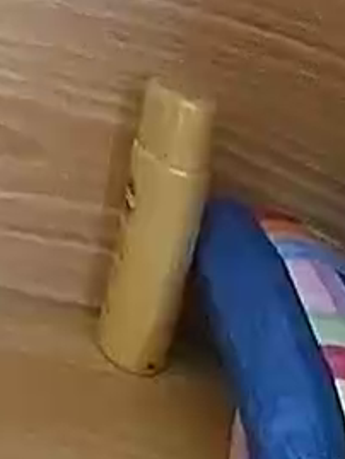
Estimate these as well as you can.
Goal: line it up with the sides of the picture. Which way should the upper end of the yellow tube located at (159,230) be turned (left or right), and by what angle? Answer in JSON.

{"turn": "left", "degrees": 11}

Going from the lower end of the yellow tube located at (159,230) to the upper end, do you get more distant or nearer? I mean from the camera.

Nearer

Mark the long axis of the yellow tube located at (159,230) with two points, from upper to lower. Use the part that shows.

(182,86) and (128,373)

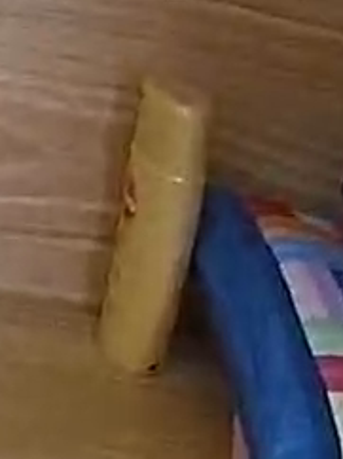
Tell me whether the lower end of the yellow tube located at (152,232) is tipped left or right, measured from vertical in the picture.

Left

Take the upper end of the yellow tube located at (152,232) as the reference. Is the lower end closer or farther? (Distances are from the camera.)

Farther

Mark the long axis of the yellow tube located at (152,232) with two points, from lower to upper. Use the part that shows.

(122,375) and (174,87)

